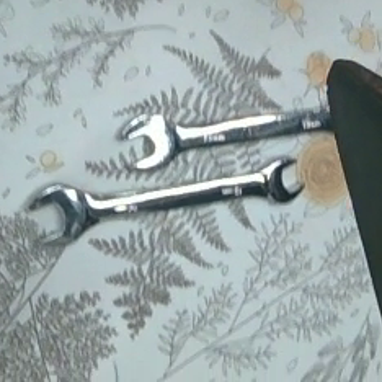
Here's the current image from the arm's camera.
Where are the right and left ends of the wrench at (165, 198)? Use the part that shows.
(299, 177) and (29, 218)
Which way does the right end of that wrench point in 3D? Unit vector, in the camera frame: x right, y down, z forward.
[0.91, -0.14, 0.38]
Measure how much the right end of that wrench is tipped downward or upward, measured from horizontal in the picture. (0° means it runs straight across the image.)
up by 9 deg
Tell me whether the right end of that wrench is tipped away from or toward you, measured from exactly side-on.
away
